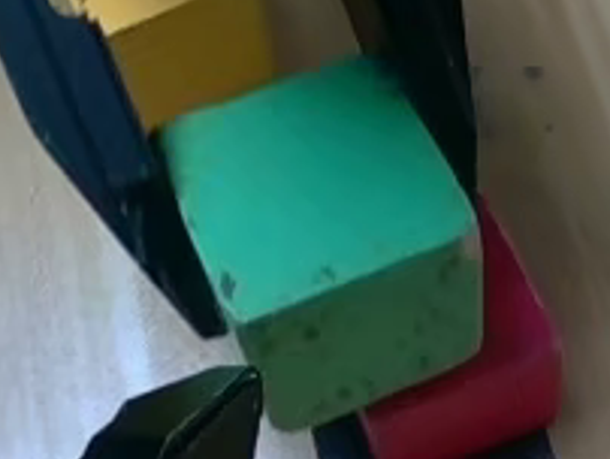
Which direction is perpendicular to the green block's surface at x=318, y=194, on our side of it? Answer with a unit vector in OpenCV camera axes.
[-0.11, -0.60, -0.79]
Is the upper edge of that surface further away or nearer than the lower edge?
Further away.
